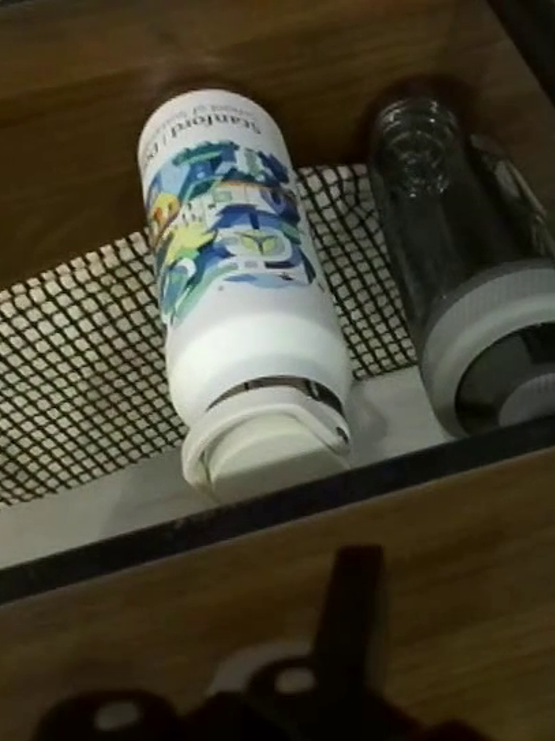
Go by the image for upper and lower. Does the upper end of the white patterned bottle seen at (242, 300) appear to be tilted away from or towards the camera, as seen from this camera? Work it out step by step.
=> Ends: upper (199, 90); lower (282, 491)
Axis, lower to upper (right, down, forward): x=-0.14, y=-0.68, z=0.71
Result: away
